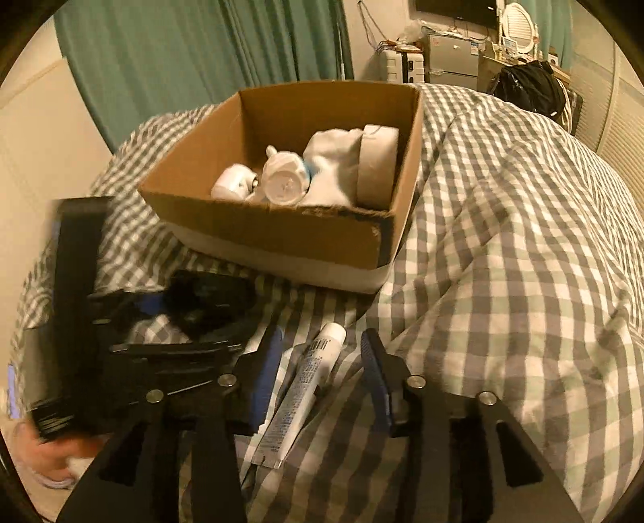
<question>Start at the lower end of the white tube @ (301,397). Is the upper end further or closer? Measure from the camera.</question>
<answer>Further</answer>
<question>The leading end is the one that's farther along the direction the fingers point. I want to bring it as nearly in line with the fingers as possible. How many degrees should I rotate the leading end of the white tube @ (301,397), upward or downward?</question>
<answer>Turn it down by 21°</answer>
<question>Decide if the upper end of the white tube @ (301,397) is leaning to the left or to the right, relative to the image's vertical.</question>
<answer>Right</answer>
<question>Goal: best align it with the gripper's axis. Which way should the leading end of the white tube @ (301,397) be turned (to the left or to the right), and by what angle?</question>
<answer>Turn it left by 23°</answer>
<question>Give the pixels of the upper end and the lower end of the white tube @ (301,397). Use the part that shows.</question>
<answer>(336,323) and (263,467)</answer>
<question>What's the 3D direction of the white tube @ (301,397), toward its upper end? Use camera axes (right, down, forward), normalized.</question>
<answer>(0.36, -0.52, 0.77)</answer>
